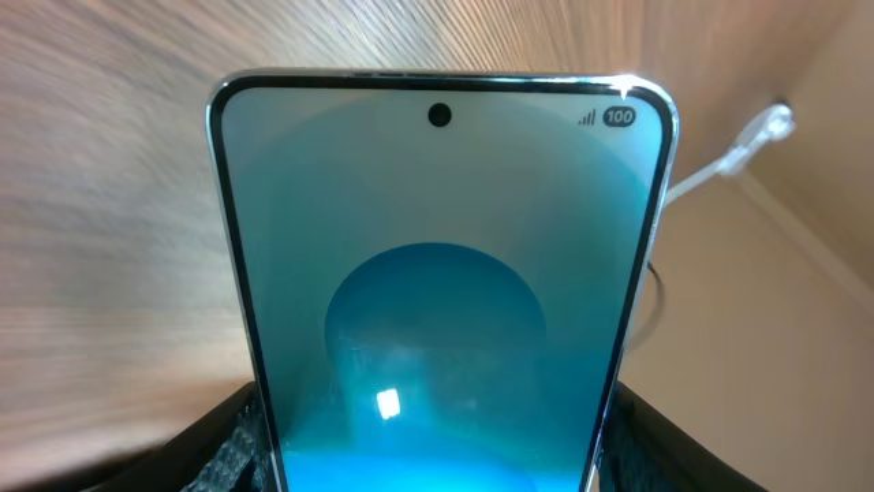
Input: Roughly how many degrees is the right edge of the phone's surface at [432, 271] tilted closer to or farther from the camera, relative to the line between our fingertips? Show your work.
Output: Normal (right, down, forward): (-0.03, 0.40, -0.92)
Line between the fingertips: (1.00, 0.01, 0.00)
Result: Closer by 2 degrees.
